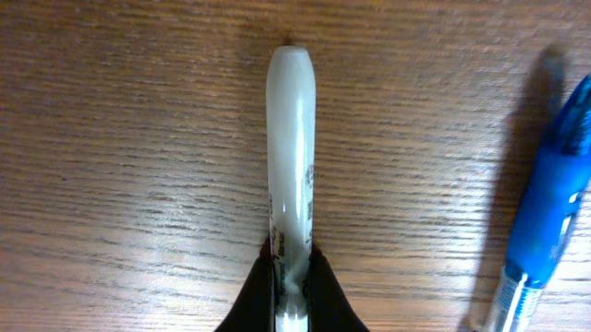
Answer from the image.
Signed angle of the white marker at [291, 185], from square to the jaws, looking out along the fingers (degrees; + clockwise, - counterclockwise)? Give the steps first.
Ends: upper [291, 46]; lower [291, 331]
Axis, lower to upper (right, down, forward): x=0.00, y=-0.93, z=-0.38
Fingers: x=0.01, y=-0.44, z=0.90
Result: 0

